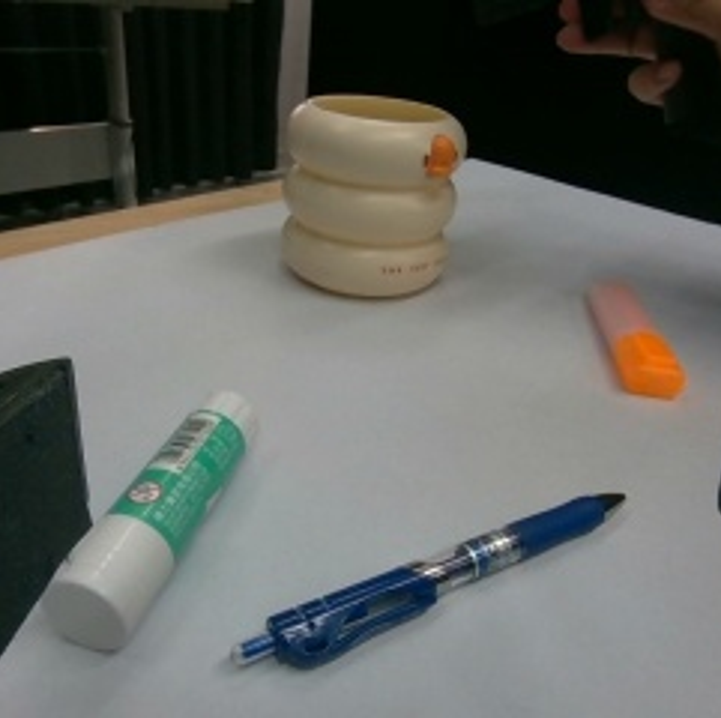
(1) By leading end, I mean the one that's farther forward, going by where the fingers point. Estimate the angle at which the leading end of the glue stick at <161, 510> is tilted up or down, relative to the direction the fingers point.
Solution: up by 13 deg
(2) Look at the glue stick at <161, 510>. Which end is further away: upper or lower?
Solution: upper
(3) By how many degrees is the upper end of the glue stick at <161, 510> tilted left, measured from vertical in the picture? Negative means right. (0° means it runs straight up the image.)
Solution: -35
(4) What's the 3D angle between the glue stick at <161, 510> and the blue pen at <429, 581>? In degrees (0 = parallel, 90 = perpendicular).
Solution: 45 deg
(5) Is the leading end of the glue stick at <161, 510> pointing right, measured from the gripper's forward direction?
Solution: yes
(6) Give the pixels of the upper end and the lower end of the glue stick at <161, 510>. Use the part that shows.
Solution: <240, 397> and <70, 640>
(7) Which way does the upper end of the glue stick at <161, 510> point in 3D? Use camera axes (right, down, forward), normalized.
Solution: [0.23, -0.49, 0.84]
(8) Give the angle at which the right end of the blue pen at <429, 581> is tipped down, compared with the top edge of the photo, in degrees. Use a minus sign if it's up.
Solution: -24
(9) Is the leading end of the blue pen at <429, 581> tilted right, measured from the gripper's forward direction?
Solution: yes
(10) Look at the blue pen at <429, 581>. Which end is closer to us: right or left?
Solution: left
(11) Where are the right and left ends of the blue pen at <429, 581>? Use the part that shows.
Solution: <621, 494> and <235, 667>
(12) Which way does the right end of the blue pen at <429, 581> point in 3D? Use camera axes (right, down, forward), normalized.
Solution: [0.85, -0.20, 0.49]
